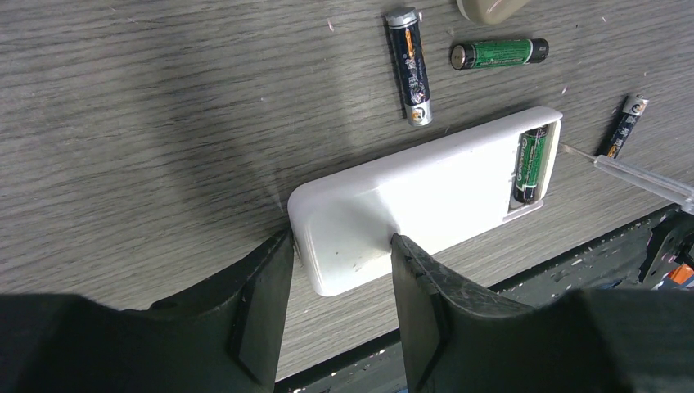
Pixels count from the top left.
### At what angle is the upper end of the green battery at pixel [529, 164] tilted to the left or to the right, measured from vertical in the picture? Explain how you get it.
Ends: upper [536, 125]; lower [522, 203]
Result: right by 10°

